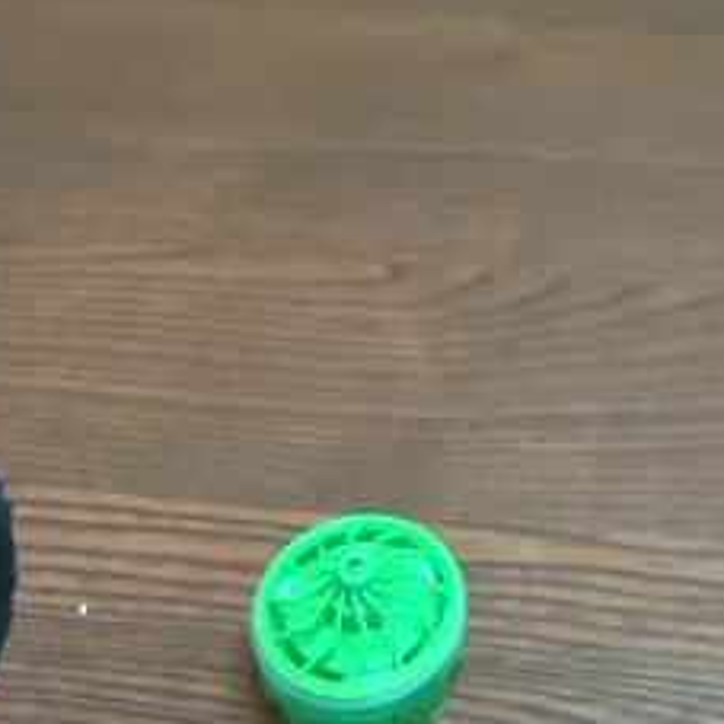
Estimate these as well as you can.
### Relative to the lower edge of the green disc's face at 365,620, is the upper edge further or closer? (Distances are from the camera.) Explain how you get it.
Normal (right, down, forward): [-0.05, -0.72, -0.69]
Result: further

